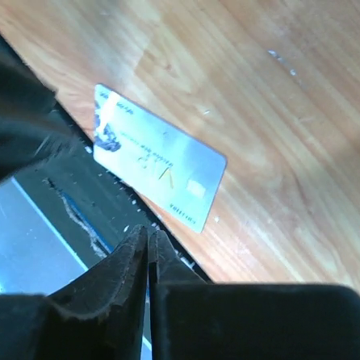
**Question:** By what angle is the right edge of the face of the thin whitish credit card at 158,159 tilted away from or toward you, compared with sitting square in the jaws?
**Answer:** Toward by 38°

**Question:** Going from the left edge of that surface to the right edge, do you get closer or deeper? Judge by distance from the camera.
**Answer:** Closer

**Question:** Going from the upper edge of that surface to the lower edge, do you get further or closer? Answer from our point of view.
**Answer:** Further

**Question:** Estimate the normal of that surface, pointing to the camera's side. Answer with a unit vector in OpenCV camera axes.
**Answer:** [-0.59, 0.44, -0.67]

